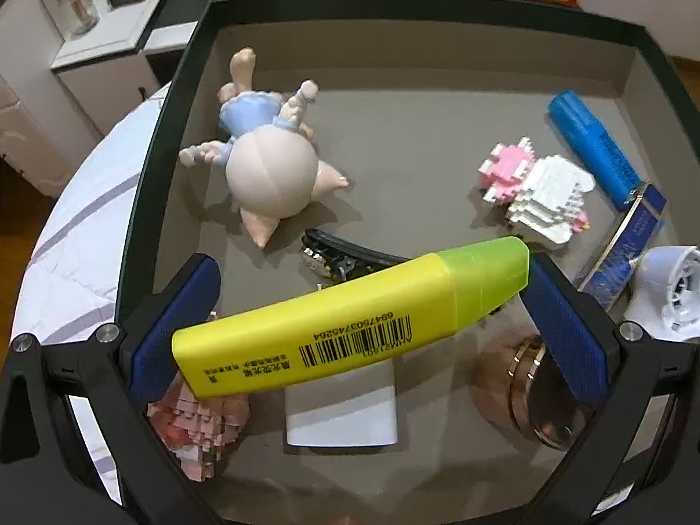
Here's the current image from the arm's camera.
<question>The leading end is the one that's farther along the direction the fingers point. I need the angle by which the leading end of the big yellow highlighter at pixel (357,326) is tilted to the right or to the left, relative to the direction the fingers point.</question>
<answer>73° right</answer>
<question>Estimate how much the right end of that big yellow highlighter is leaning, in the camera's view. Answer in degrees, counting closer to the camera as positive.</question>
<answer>-6</answer>
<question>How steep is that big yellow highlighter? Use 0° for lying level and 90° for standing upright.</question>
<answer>3°</answer>
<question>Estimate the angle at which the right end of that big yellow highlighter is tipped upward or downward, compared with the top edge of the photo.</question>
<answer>17° up</answer>
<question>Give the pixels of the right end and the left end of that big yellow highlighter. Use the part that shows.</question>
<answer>(531,256) and (176,366)</answer>
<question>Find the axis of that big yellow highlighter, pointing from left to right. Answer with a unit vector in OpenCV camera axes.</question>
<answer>[0.95, -0.29, 0.11]</answer>
